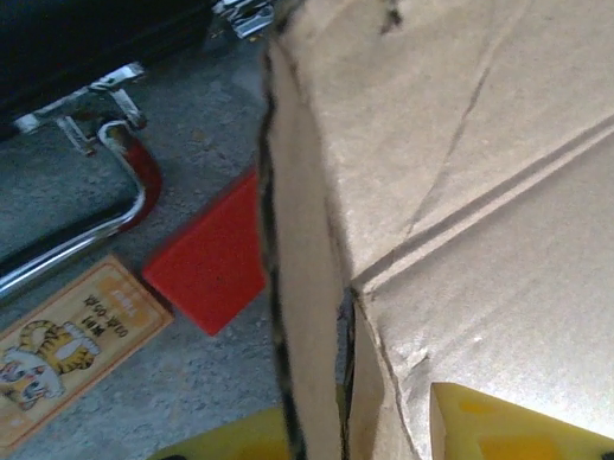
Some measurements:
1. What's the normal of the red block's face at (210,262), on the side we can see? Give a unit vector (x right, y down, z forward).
[0.31, 0.09, -0.95]
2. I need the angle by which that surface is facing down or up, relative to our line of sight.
9° down
